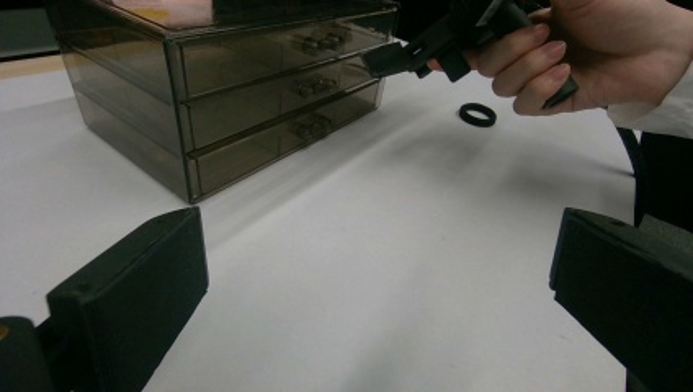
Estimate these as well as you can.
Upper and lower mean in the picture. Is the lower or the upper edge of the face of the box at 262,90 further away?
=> Lower
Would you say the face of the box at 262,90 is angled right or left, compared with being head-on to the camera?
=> Right
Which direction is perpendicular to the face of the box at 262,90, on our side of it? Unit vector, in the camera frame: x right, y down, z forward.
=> x=0.80, y=0.43, z=-0.42
